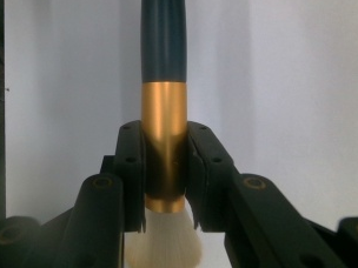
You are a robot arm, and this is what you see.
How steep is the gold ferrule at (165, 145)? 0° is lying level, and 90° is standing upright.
8 deg

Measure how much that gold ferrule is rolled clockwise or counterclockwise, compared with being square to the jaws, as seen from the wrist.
counterclockwise by 4 deg

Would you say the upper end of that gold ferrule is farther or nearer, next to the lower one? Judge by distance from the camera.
nearer

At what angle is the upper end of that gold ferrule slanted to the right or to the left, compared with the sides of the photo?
to the left by 3 deg

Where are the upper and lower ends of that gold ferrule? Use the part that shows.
(161, 82) and (168, 212)

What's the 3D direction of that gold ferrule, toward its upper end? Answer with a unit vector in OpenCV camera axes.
(-0.04, -0.98, -0.20)

